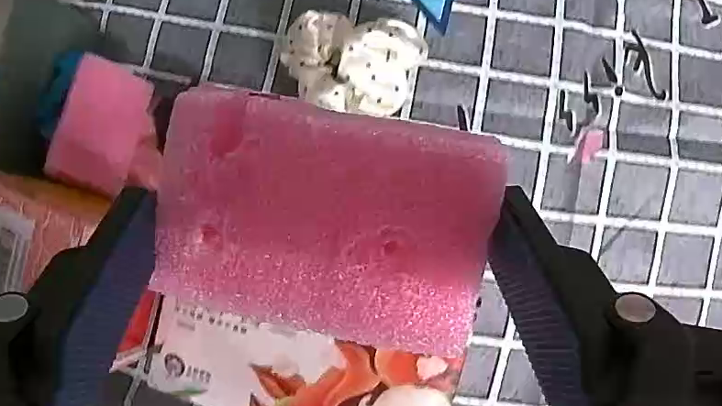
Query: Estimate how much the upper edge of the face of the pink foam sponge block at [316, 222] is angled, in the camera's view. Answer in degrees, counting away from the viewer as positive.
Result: -14
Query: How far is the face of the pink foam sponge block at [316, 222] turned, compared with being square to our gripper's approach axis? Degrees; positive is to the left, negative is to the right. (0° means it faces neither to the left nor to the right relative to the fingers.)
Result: 9
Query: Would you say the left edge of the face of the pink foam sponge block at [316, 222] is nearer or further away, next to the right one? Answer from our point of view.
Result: further away
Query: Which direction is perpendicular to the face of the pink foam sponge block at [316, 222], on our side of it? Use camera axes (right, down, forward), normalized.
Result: [-0.08, 0.20, -0.98]
